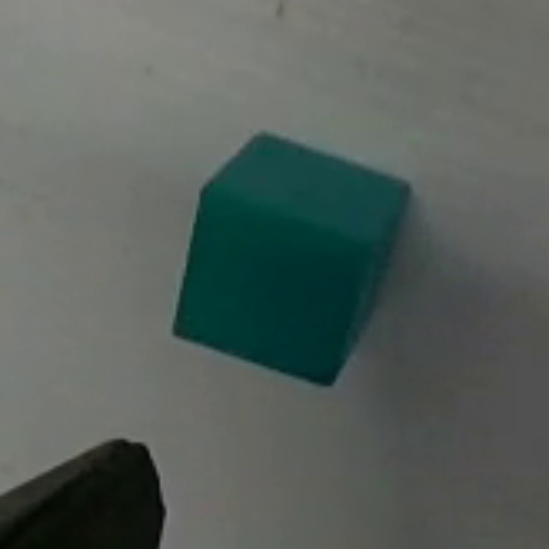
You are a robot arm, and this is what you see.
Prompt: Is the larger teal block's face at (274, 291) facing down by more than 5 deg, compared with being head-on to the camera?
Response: Yes.

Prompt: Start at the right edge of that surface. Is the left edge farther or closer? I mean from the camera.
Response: Farther.

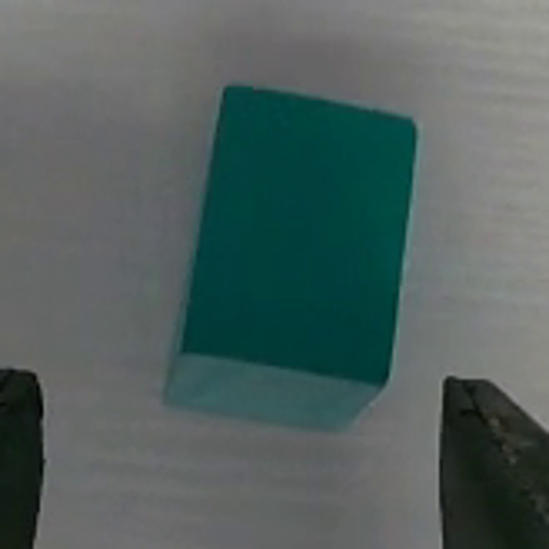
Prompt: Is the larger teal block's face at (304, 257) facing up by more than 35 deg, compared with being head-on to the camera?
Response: No.

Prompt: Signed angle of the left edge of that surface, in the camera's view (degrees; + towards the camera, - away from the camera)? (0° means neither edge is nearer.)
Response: 6

